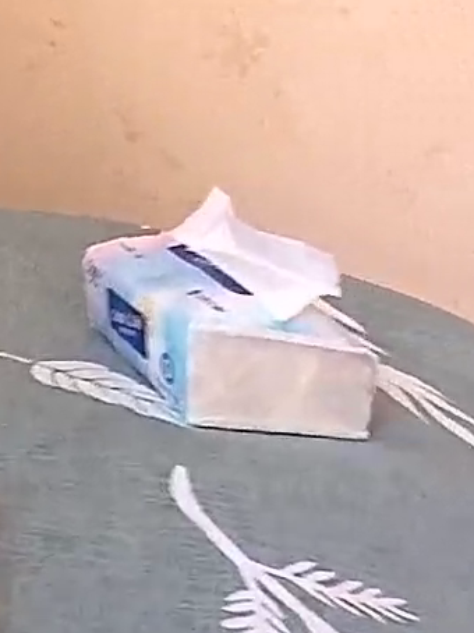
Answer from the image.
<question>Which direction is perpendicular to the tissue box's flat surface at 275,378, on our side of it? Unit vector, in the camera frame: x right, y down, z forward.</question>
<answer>[0.43, 0.25, -0.87]</answer>
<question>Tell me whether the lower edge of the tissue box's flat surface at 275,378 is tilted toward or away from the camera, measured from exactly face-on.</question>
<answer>away from the camera</answer>
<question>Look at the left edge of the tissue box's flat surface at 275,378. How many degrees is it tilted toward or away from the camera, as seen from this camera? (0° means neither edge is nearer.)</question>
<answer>toward the camera by 28 degrees</answer>
